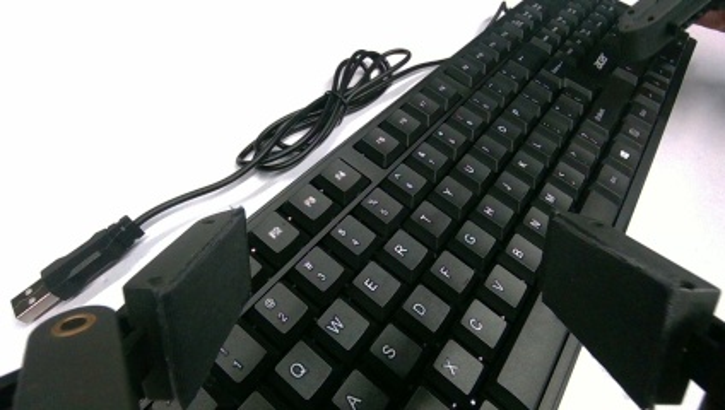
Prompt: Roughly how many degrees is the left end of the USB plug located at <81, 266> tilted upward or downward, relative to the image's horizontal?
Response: 37 degrees down

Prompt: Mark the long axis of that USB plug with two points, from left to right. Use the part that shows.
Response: <14, 315> and <135, 224>

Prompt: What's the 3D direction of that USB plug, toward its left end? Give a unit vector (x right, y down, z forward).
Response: [-0.63, 0.65, -0.43]

